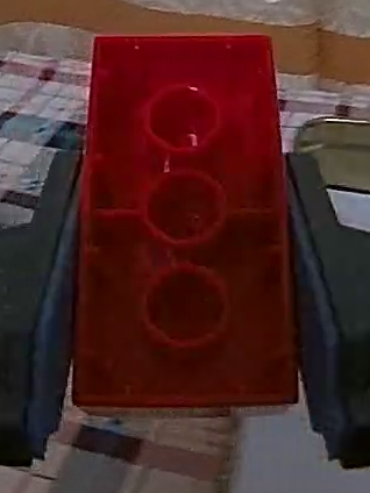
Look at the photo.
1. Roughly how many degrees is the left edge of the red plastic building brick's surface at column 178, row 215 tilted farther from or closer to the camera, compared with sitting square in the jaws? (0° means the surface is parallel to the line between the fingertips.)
4° farther.
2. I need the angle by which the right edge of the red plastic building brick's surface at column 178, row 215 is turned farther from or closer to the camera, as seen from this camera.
4° closer.
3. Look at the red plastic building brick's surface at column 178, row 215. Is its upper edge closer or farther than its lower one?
Farther.
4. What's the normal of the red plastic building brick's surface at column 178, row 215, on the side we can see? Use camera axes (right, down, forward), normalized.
[-0.05, -0.27, -0.96]
